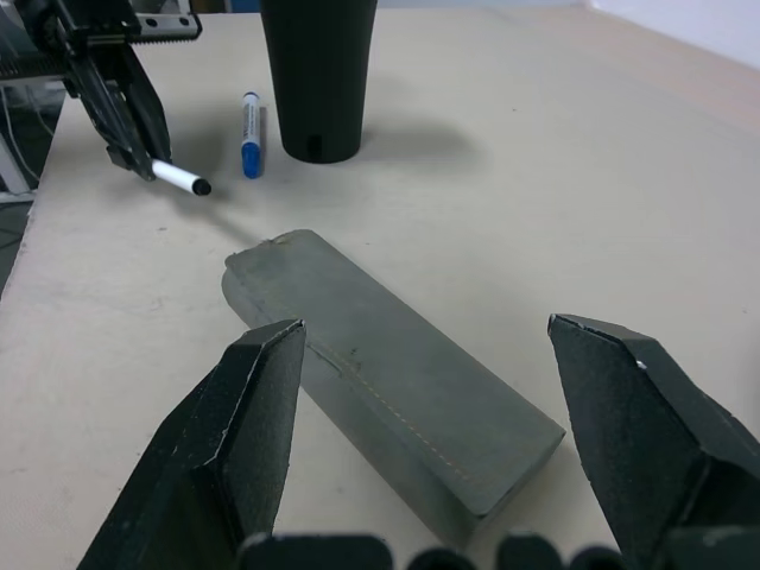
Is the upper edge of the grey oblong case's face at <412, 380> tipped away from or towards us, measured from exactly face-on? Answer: Away
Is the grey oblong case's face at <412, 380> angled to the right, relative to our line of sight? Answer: Yes
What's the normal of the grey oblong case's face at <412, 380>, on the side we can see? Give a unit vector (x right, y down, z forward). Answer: x=0.12, y=-0.77, z=-0.63
